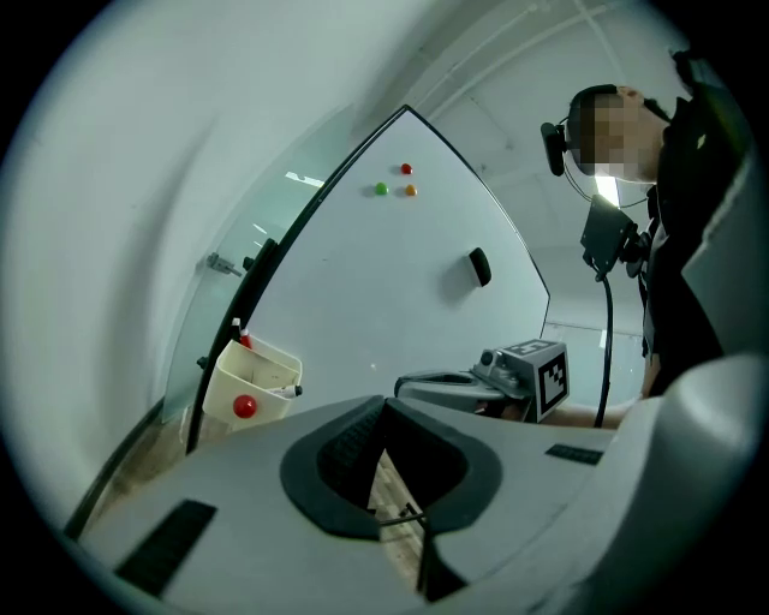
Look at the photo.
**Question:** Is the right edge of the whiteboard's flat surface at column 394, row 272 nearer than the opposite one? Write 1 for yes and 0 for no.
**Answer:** 0

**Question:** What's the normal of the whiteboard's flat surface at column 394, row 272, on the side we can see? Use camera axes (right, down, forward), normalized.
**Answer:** (0.44, 0.07, -0.90)

